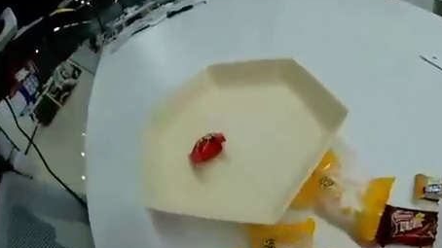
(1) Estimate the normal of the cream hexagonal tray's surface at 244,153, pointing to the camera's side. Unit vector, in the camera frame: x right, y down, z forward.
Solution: x=-0.33, y=-0.68, z=-0.66
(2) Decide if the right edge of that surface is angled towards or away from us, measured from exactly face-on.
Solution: towards
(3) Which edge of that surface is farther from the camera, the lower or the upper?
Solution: upper
